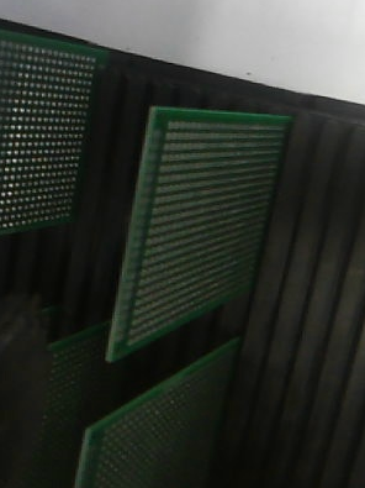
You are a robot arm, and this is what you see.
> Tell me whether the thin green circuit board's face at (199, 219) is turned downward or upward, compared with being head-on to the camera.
down
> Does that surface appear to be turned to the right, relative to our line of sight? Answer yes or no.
yes
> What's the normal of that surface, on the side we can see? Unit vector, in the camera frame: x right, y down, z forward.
x=0.84, y=0.28, z=-0.46
